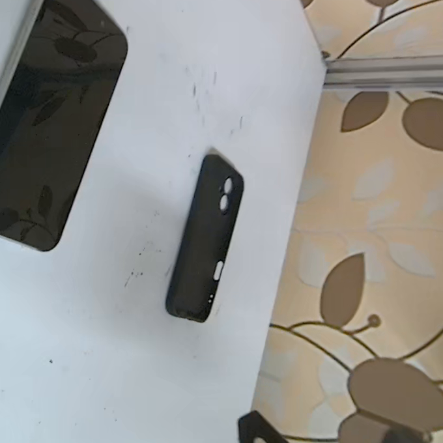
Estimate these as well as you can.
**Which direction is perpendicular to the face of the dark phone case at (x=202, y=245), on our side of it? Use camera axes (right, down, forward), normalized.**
x=0.86, y=0.12, z=-0.50

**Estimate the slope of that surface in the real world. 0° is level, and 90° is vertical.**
2 degrees.

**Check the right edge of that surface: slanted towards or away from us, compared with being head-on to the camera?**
Away.

